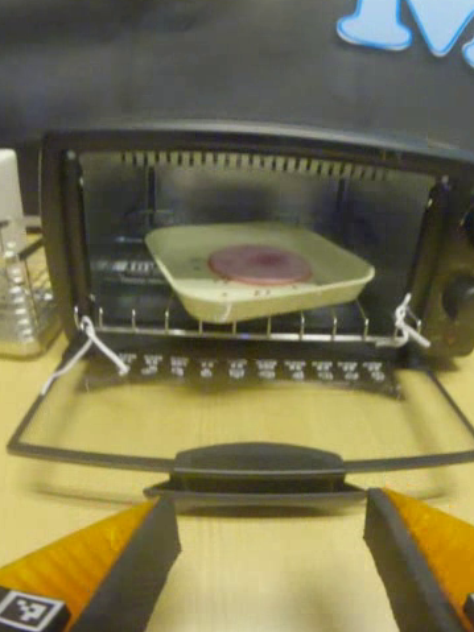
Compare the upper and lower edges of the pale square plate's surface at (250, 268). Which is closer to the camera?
the lower edge
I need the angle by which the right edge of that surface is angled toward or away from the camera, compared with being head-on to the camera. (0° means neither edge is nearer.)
2° away from the camera
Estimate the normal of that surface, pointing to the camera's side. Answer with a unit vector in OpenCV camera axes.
[-0.01, -0.79, -0.62]
